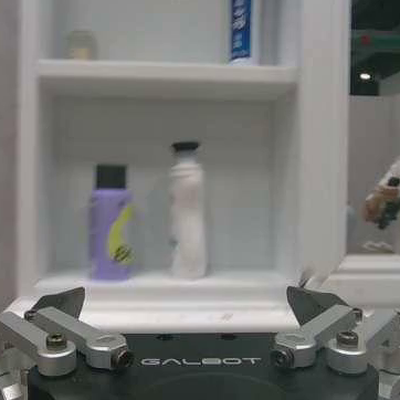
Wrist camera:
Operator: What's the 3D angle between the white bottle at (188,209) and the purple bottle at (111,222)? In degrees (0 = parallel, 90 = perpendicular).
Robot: 4 deg
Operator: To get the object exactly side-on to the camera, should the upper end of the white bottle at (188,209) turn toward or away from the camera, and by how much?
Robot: turn it 1 deg toward the camera
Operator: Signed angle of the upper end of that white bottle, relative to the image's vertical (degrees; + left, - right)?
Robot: 2
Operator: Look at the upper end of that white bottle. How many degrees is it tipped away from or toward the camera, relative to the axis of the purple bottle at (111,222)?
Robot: 4 deg toward
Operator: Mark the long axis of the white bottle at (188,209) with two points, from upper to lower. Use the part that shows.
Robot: (186,141) and (190,277)
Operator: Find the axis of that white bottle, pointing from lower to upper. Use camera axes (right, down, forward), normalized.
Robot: [-0.03, -1.00, 0.03]
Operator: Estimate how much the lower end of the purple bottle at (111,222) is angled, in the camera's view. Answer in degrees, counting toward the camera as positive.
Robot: 3
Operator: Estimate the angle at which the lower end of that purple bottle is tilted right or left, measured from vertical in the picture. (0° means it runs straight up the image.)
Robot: 1 deg left
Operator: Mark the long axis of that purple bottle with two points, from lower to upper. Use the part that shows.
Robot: (109,280) and (112,165)
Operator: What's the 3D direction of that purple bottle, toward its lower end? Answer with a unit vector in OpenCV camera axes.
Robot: [0.00, 1.00, -0.10]
